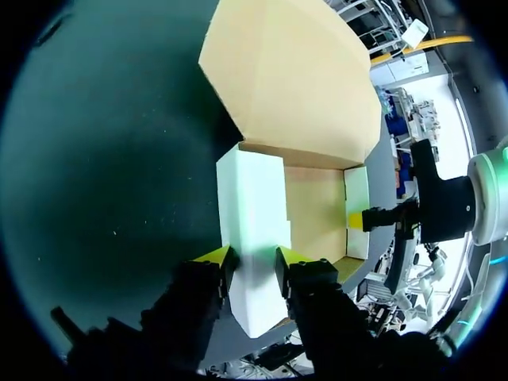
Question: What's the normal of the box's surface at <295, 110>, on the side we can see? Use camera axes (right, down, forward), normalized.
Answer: (0.52, 0.32, -0.79)

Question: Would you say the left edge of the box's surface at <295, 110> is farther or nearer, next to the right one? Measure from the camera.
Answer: nearer

